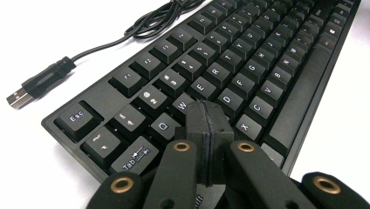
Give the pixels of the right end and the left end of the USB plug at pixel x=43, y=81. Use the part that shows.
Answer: x=70, y=60 and x=11, y=105
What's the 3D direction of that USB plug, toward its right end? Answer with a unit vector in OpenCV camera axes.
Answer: [0.59, -0.72, 0.37]
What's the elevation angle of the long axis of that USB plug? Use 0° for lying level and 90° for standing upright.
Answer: 8°.
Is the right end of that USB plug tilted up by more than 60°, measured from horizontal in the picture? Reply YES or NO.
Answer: NO
